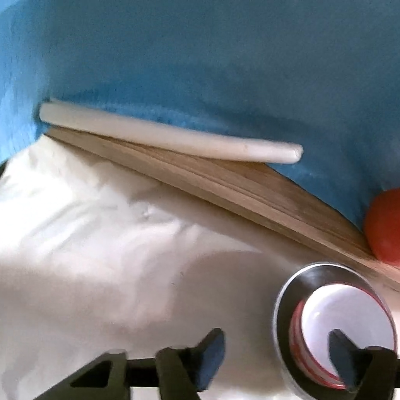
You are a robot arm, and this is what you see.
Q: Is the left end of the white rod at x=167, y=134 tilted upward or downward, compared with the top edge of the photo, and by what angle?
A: 11 deg upward.
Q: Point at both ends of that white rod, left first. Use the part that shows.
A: x=38, y=117 and x=297, y=168
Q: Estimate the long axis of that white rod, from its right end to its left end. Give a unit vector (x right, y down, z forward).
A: [-0.97, -0.21, -0.08]
